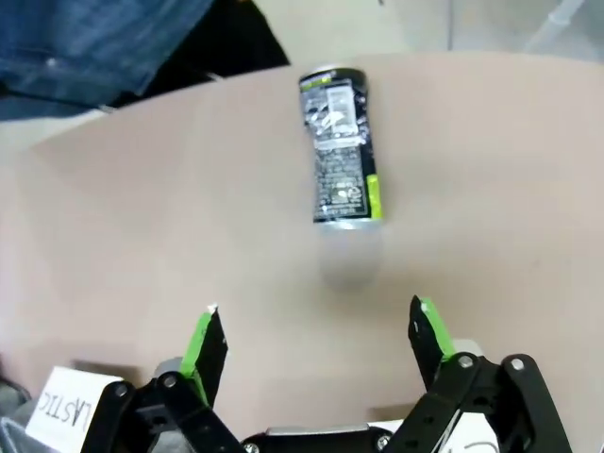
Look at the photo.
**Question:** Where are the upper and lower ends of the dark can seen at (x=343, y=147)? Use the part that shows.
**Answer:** (x=333, y=66) and (x=351, y=228)

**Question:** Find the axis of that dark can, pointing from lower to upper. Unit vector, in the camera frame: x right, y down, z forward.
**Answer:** [-0.09, -1.00, -0.01]

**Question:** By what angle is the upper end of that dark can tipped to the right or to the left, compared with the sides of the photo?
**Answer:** left by 6°

